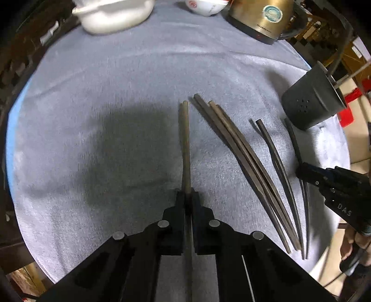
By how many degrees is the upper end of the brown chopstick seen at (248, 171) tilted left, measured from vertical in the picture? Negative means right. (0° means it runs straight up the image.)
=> 31
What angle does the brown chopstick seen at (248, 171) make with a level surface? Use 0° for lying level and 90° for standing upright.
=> 1 degree.
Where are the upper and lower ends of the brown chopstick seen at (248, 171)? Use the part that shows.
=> (194, 95) and (288, 253)
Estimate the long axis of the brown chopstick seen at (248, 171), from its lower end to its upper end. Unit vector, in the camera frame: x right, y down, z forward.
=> [-0.56, -0.82, 0.12]
